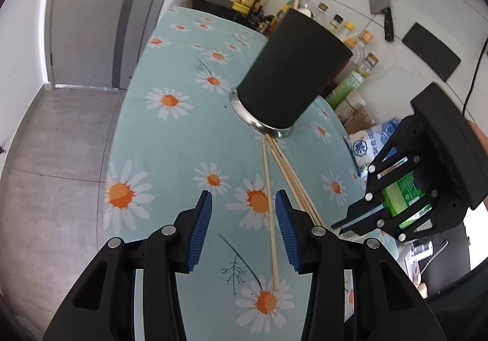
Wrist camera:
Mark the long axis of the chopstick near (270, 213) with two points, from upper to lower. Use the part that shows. (262, 134) and (276, 290)
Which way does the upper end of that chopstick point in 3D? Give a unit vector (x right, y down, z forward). [-0.02, -0.83, 0.55]
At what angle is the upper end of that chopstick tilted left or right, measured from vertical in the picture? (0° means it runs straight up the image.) 5 degrees left
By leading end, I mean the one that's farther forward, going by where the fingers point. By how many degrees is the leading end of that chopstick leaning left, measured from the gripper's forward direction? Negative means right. 2
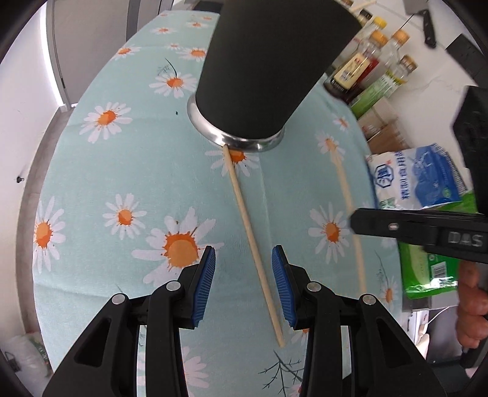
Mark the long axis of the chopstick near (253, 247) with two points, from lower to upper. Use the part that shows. (283, 346) and (224, 145)
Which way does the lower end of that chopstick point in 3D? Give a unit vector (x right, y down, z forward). [0.27, 0.92, -0.28]
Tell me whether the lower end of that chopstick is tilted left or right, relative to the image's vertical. right
